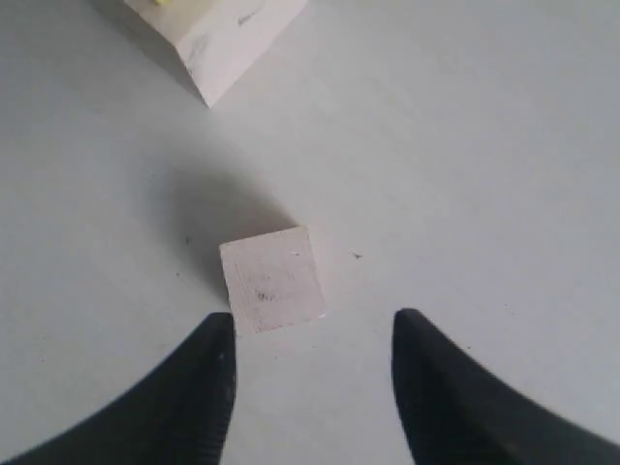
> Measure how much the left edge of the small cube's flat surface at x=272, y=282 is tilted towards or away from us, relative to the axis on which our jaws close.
1° towards us
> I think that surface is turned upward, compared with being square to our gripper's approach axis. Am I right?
yes
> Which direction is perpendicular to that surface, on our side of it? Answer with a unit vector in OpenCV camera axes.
[0.04, -0.07, -1.00]
